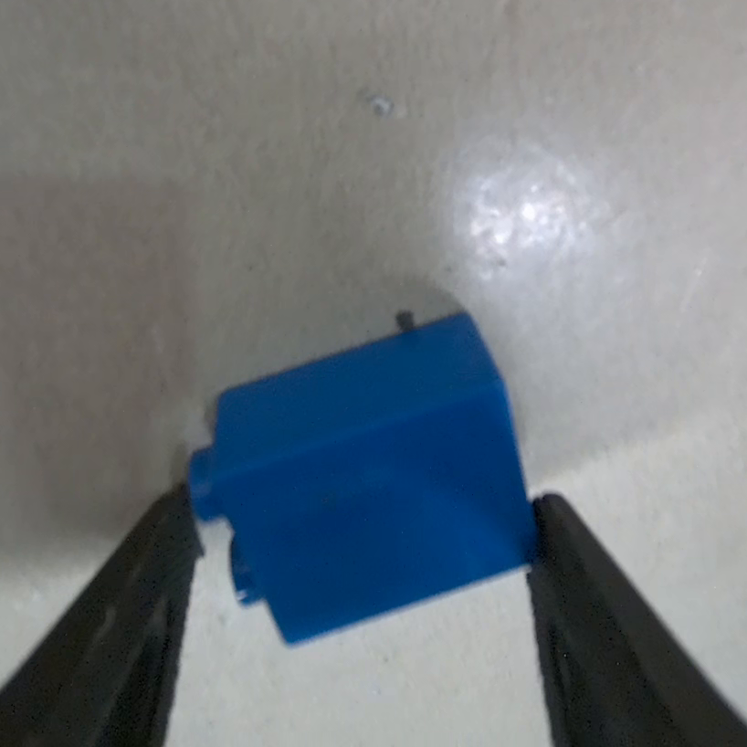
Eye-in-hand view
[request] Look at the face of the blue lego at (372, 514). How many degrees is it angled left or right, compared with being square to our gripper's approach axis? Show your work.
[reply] Normal (right, down, forward): [0.10, 0.55, -0.83]
Fingers: [-0.03, -0.68, 0.73]
Result: 4° right
